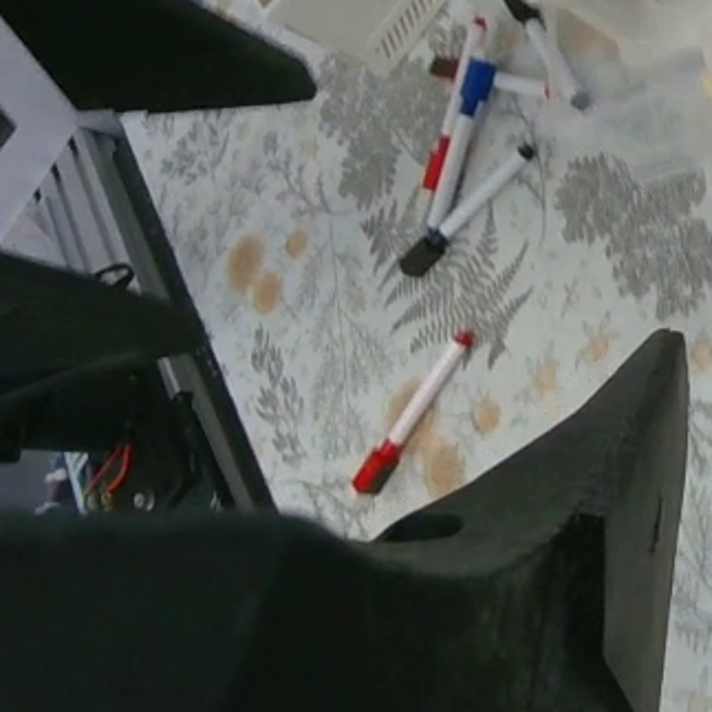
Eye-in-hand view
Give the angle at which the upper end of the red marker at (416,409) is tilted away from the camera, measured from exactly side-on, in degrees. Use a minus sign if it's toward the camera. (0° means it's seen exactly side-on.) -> -21
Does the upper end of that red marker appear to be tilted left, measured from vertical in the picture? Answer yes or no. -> No.
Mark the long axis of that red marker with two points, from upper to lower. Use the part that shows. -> (468,330) and (359,493)
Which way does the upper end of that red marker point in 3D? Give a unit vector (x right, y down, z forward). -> [0.49, -0.80, -0.34]
